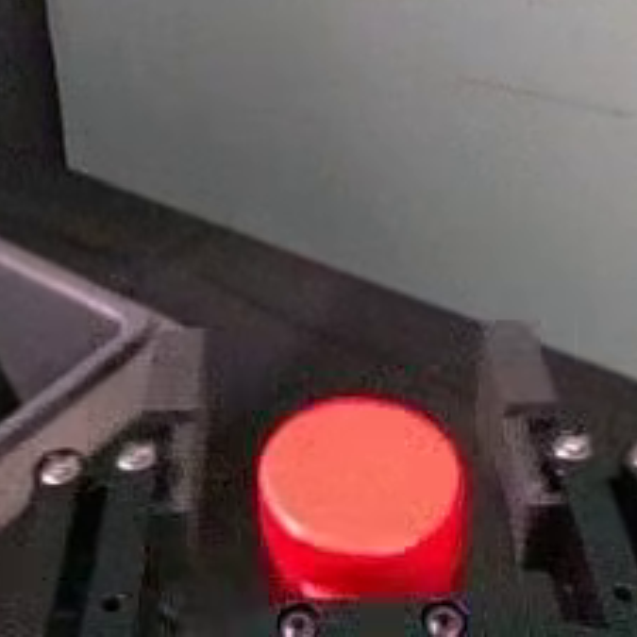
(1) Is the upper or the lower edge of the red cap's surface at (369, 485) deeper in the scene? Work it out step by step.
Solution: Normal (right, down, forward): [-0.01, -0.77, -0.64]
Result: Upper.
